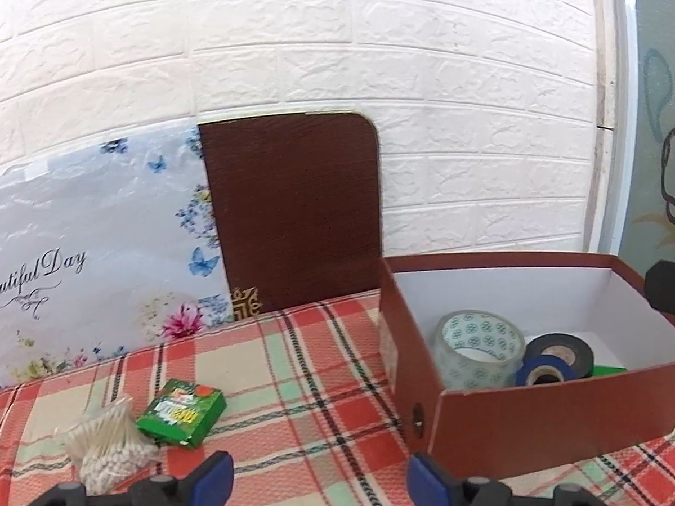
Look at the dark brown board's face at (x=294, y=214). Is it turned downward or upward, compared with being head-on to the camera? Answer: Downward
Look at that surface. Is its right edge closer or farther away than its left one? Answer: Farther away
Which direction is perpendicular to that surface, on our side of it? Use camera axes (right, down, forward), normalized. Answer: x=0.37, y=0.27, z=-0.89
